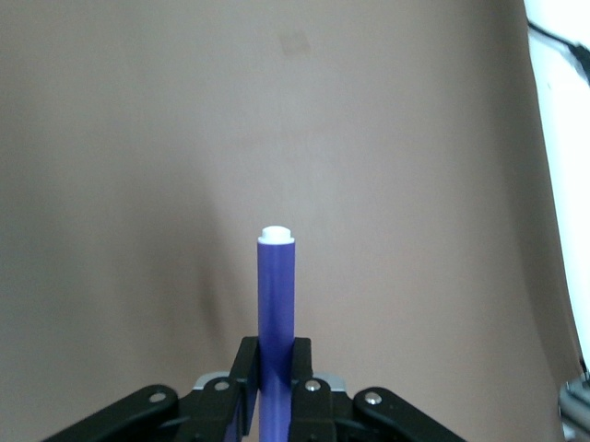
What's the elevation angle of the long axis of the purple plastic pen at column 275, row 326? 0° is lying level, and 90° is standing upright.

3°

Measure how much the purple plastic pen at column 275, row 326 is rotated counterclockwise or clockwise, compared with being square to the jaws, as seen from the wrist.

2° clockwise

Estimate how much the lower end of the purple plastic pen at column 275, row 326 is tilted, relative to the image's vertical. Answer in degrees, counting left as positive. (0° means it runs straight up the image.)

1

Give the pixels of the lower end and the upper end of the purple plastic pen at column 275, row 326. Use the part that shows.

column 274, row 441 and column 276, row 226

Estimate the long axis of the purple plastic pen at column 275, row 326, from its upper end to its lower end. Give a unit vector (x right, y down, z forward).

[-0.01, 1.00, 0.01]

